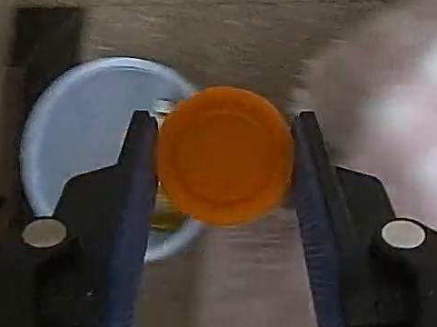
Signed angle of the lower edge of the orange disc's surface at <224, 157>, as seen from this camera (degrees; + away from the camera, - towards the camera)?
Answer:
7
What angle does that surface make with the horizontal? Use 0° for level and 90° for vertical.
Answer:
12°.
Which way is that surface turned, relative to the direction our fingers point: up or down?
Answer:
Up.
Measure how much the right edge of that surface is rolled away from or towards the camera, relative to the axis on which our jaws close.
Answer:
Towards the camera by 2°.
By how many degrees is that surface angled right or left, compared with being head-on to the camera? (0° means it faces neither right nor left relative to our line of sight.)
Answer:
Left by 2°.
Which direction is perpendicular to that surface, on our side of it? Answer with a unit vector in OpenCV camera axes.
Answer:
(-0.05, 0.12, -0.99)
